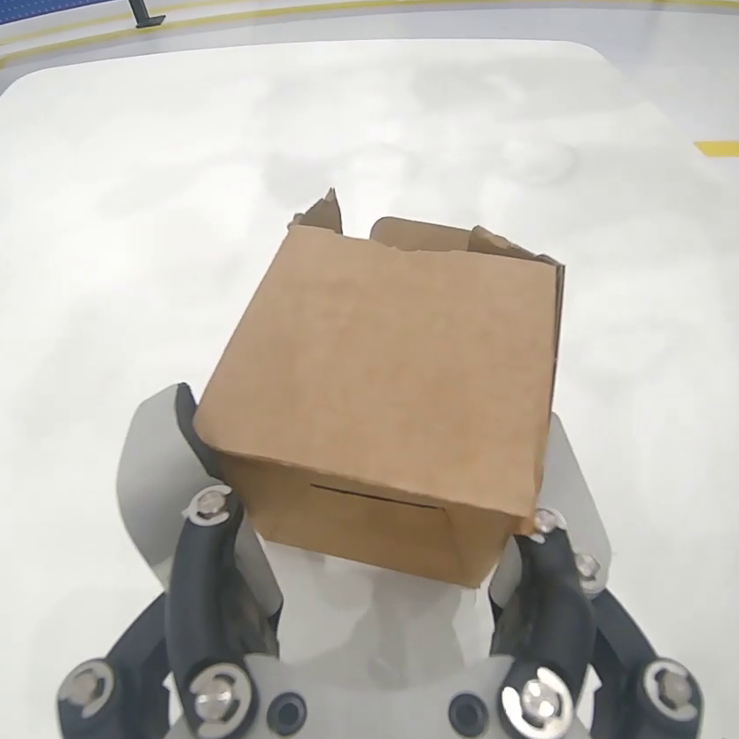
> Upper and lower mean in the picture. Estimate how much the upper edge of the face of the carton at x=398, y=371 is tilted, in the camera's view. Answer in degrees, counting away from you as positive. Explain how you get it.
Normal (right, down, forward): (-0.02, -0.61, -0.79)
Result: 37
